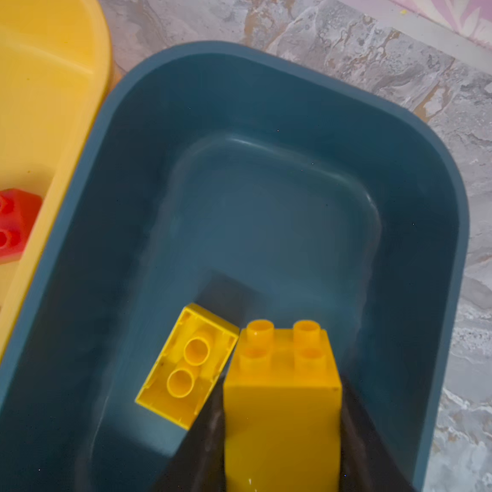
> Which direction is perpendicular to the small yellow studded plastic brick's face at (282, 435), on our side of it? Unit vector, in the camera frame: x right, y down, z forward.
x=-0.17, y=0.12, z=-0.98
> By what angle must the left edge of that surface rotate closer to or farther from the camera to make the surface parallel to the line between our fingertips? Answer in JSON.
{"turn": "closer", "degrees": 4}
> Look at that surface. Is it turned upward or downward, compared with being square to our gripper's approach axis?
up
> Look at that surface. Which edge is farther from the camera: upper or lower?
lower
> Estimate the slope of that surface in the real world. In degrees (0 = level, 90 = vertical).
15°
